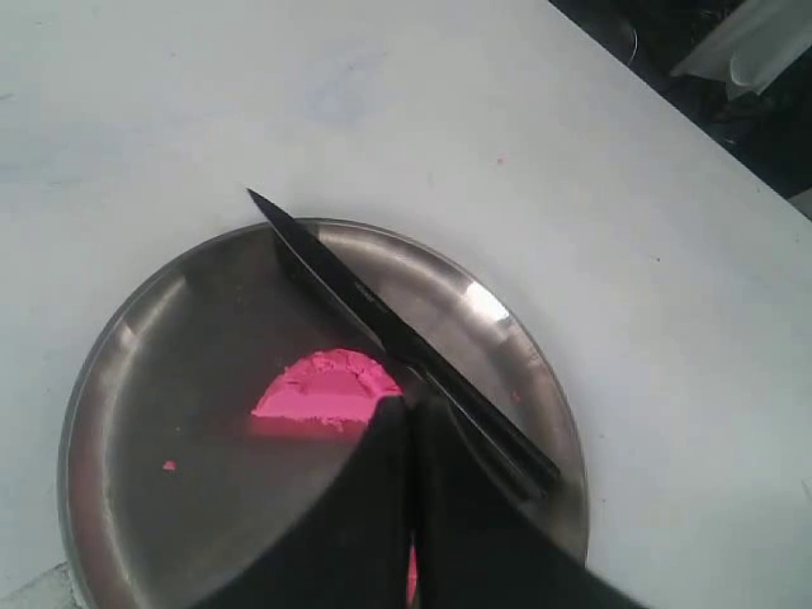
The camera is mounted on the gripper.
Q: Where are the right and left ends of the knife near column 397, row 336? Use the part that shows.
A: column 556, row 485 and column 244, row 194
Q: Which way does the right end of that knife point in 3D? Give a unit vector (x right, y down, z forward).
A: x=0.73, y=0.68, z=-0.07
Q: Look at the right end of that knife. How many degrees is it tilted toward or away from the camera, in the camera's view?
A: Toward by 3°
